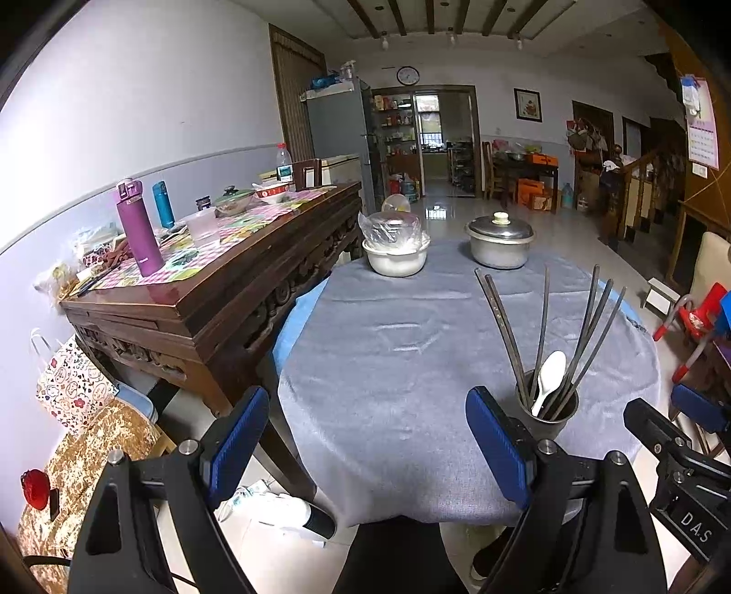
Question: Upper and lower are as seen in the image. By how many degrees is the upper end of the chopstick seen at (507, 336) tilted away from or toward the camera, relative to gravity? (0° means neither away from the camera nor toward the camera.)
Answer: 19 degrees away

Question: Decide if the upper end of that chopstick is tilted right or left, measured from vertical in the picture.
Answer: Left

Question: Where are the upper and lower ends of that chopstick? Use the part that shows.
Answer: (480, 266) and (528, 407)

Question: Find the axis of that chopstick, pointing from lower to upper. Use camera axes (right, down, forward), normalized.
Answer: [-0.39, -0.92, 0.07]

